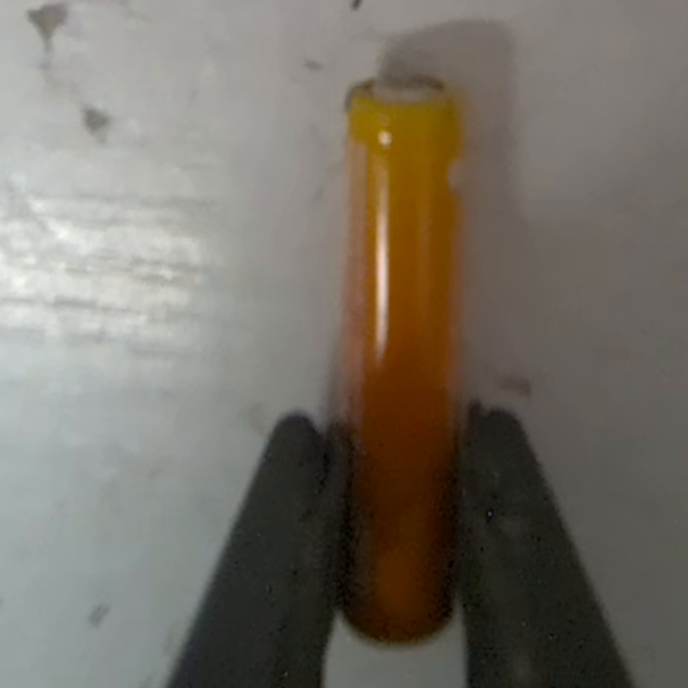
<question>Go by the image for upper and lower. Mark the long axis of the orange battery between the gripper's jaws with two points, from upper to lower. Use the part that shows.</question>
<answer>(401, 80) and (399, 642)</answer>
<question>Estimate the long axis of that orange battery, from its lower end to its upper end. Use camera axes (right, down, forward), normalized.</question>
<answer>(0.00, -0.93, -0.38)</answer>
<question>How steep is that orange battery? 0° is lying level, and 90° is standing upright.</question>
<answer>4°</answer>
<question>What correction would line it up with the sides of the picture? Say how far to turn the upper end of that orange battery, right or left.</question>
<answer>0°</answer>
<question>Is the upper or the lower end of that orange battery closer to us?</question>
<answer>the upper end</answer>
